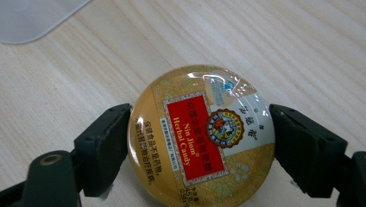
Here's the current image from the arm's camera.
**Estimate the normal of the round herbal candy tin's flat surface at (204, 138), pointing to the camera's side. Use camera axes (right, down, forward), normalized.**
(0.02, -0.14, -0.99)

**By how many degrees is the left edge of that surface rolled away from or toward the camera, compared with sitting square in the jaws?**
toward by 1°

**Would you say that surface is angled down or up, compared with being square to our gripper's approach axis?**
up

